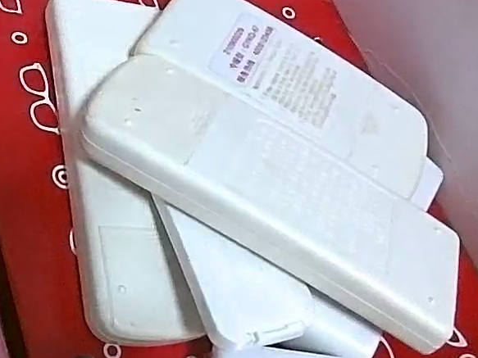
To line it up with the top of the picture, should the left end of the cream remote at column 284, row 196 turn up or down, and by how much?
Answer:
turn it down by 32 degrees
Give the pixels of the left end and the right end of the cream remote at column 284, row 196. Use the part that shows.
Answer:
column 97, row 86 and column 462, row 316
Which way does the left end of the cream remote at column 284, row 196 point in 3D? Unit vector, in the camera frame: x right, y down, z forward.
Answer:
[-0.86, -0.51, -0.02]
